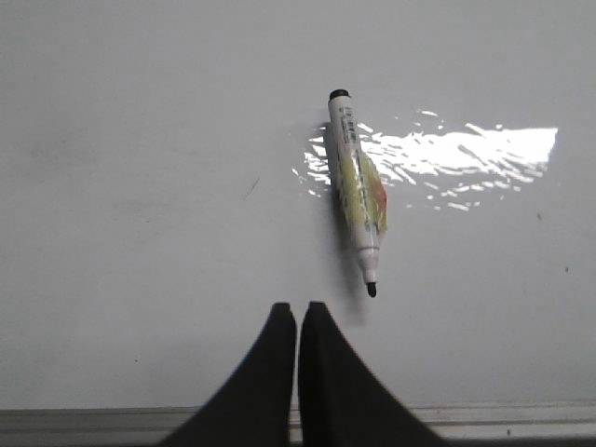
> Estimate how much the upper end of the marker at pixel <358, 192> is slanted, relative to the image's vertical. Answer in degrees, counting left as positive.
11
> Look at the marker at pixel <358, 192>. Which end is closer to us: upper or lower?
the lower end
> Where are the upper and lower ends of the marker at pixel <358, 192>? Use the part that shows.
<338, 89> and <379, 295>
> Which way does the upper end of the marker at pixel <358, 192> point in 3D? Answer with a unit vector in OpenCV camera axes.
[-0.13, -0.94, 0.33]
